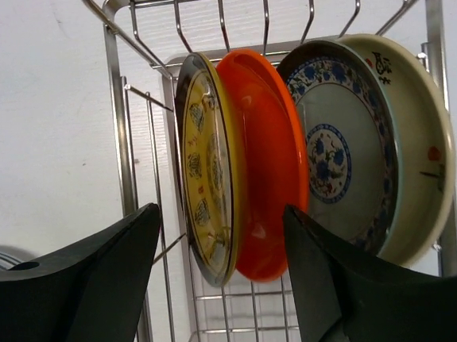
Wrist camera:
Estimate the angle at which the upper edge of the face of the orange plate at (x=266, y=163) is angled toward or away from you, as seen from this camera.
7° toward me
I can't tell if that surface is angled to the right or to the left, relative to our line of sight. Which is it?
to the left
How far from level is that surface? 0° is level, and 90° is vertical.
50°
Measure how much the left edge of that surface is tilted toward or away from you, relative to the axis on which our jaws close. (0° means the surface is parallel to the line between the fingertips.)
53° away from me
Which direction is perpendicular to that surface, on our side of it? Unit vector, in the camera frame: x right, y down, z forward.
(-0.81, 0.10, -0.58)
